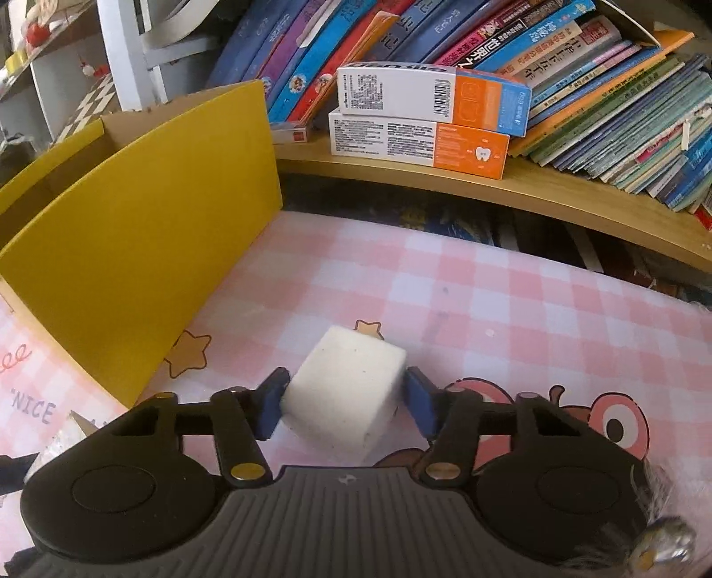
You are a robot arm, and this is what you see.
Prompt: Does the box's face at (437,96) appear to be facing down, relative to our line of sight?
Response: Yep

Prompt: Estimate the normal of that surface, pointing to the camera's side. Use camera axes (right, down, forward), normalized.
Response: x=-0.29, y=0.67, z=-0.68

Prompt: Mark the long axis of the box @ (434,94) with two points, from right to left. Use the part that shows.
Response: (529,112) and (337,88)

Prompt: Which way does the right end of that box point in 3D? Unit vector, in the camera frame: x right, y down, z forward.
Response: x=0.96, y=0.19, z=-0.21

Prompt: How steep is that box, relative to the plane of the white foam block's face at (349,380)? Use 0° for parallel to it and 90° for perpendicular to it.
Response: 1 deg

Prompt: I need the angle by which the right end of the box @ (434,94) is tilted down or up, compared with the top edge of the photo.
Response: 7 deg down

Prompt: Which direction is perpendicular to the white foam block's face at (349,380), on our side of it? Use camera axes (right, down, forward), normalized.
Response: x=-0.03, y=-0.71, z=-0.70

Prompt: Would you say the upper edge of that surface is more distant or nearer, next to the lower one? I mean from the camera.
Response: More distant

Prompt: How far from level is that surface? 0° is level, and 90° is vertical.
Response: 1 deg

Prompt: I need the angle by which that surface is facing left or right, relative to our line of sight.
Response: 3 deg left

